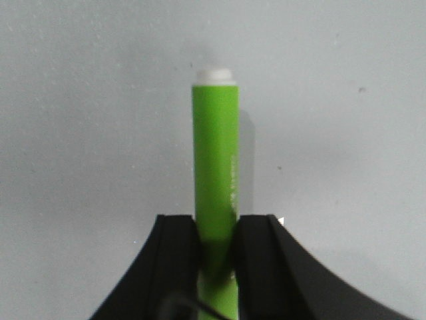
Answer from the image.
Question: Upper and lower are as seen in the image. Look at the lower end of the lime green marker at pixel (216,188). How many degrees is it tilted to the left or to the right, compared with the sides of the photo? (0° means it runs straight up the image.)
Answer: Right by 1°.

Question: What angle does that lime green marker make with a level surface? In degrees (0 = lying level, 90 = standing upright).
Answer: 6°.

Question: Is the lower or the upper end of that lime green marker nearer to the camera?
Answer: Upper.

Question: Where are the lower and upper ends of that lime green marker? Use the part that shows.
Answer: (218,319) and (215,68)

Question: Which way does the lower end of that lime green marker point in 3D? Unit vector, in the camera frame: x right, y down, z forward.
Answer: (0.01, 0.96, 0.28)

